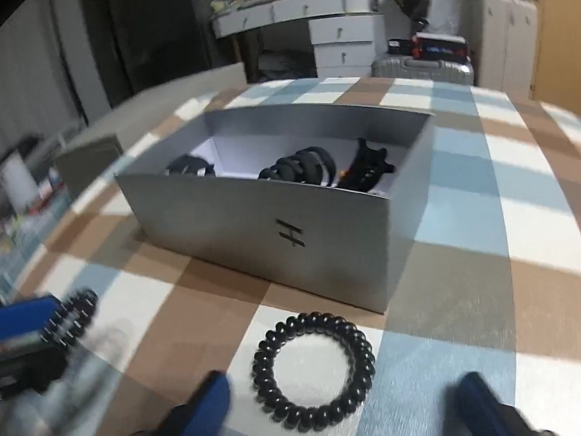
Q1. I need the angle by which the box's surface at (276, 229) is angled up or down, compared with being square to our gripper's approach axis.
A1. Down by 37°

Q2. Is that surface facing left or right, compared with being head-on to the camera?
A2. Left

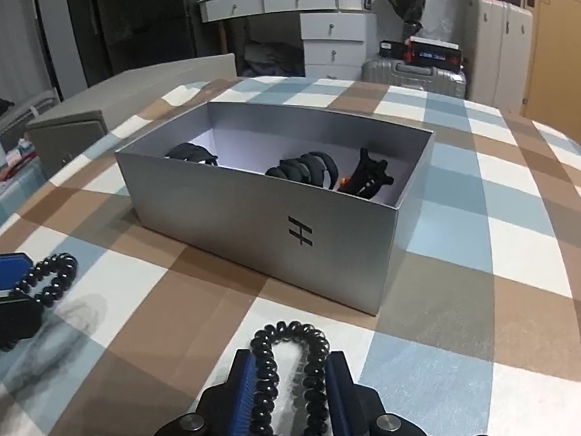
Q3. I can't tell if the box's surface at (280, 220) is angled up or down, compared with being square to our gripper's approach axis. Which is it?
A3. Down

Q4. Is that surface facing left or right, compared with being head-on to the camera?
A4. Left

